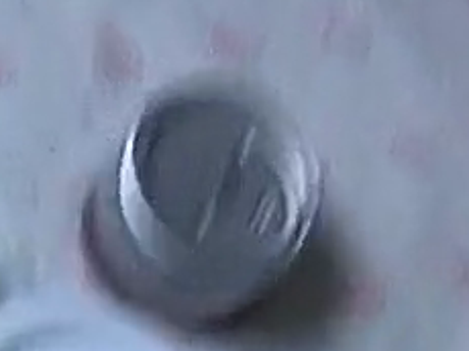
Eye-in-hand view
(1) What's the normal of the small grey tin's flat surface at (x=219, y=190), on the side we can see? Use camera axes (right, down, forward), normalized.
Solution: (0.35, -0.39, -0.85)
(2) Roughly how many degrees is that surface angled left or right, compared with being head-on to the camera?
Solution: 22° right
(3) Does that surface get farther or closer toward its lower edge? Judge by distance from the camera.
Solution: closer
